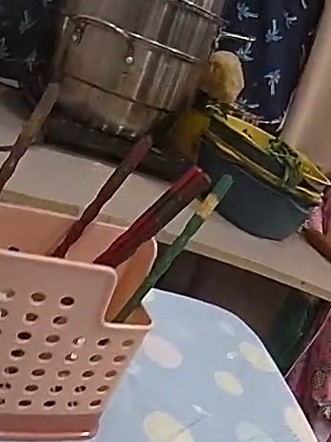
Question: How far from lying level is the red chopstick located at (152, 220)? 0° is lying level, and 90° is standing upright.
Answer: 64 degrees

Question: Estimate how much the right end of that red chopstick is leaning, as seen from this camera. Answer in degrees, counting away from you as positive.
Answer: -5

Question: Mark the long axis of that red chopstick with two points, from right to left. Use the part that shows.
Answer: (203, 172) and (100, 269)

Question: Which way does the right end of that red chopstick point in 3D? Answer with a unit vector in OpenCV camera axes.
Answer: [0.74, -0.67, -0.07]

